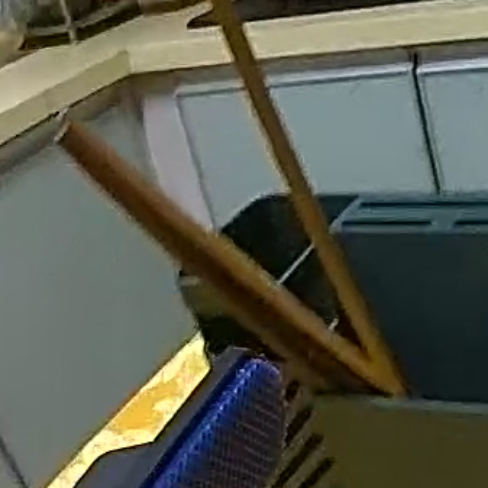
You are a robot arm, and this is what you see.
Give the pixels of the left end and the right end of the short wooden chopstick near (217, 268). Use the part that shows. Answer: (61, 123) and (383, 401)
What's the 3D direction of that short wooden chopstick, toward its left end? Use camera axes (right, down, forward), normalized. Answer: [-0.70, -0.60, -0.39]
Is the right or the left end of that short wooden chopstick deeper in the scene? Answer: right
